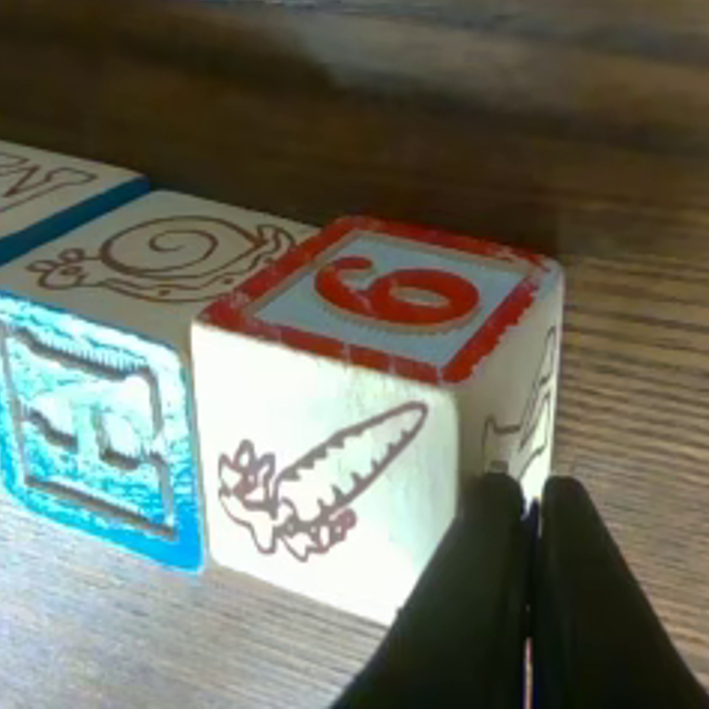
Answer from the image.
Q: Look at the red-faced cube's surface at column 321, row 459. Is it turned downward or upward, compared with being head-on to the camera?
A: Downward.
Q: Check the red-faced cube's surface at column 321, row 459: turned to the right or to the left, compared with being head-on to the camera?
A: To the left.
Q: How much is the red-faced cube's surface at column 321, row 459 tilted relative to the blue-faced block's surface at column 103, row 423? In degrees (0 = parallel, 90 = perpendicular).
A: 1°.
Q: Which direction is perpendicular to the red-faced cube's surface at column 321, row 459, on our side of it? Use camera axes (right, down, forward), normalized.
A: (-0.48, 0.42, -0.76)
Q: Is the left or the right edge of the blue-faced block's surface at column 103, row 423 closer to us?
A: The right edge.
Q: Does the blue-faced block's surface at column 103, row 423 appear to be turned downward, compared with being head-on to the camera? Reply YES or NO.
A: YES
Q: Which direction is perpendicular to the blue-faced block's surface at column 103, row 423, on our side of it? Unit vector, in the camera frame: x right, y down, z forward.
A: (-0.50, 0.44, -0.75)
